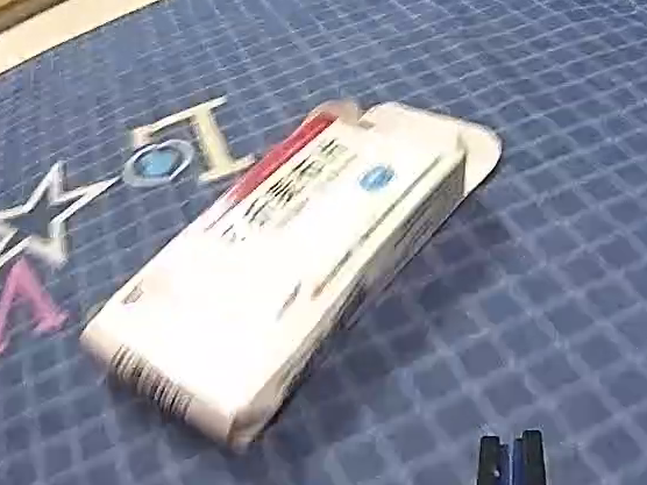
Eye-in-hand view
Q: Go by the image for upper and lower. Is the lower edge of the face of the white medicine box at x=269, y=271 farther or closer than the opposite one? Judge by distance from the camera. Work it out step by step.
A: Normal (right, down, forward): x=-0.24, y=-0.65, z=-0.72
Result: closer
